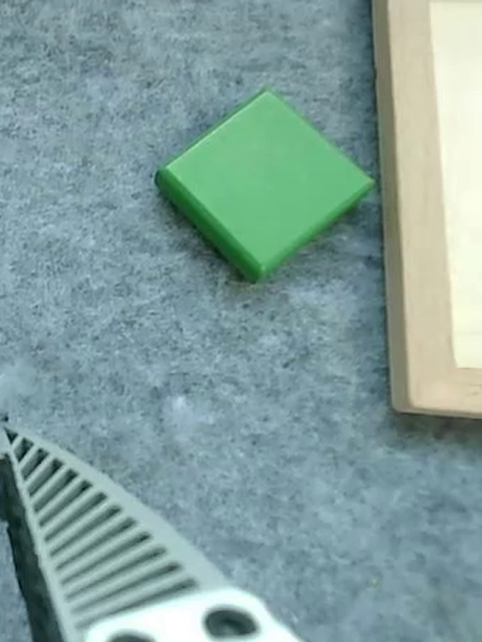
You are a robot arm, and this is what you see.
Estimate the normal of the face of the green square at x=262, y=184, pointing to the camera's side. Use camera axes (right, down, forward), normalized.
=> (0.22, -0.27, -0.94)
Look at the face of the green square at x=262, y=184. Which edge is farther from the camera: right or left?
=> right
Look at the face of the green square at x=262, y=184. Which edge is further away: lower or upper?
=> upper
